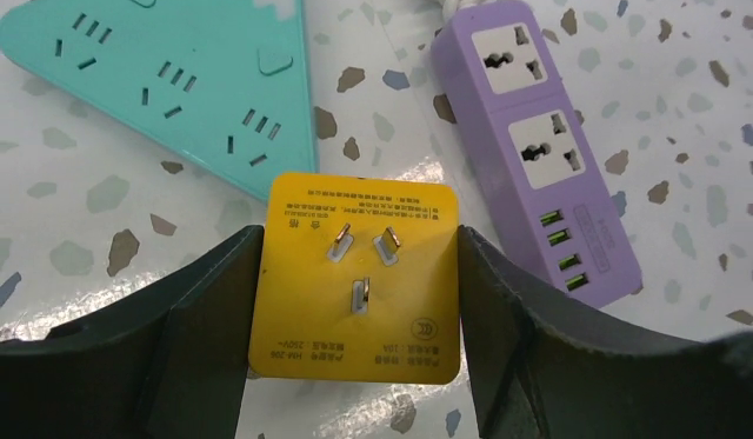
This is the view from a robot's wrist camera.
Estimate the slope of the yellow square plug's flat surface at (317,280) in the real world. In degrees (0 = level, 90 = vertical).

6 degrees.

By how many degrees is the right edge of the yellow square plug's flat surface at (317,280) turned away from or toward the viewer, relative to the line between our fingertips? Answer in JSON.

{"direction": "away", "degrees": 5}

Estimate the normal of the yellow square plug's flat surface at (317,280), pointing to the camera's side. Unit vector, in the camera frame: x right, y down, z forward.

x=0.09, y=-0.22, z=-0.97

